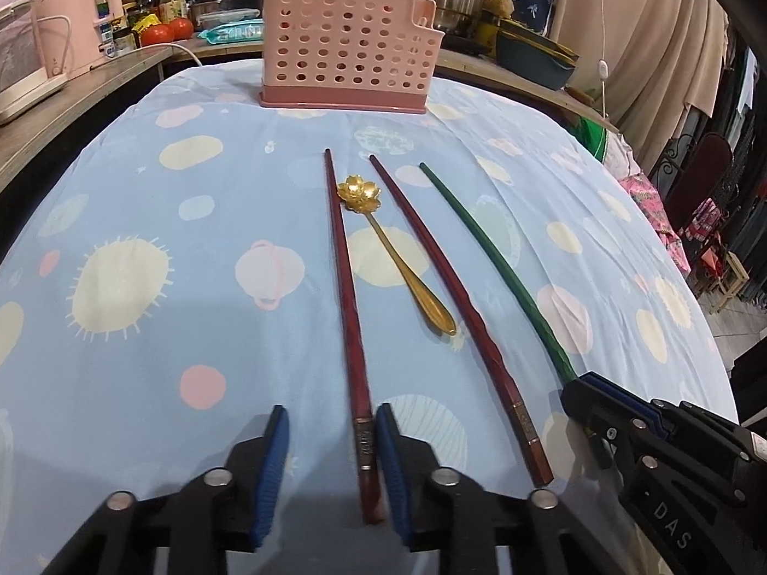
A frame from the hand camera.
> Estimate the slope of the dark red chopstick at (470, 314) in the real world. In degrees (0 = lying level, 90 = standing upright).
0°
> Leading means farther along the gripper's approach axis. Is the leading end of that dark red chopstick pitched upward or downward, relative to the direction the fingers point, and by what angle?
43° up
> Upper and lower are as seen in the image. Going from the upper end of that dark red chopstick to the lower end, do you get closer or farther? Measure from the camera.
closer
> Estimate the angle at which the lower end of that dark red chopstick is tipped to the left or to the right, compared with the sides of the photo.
28° right
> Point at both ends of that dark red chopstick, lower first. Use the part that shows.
(545, 485) and (370, 155)
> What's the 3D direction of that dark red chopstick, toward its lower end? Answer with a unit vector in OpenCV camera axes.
(0.34, 0.76, -0.55)
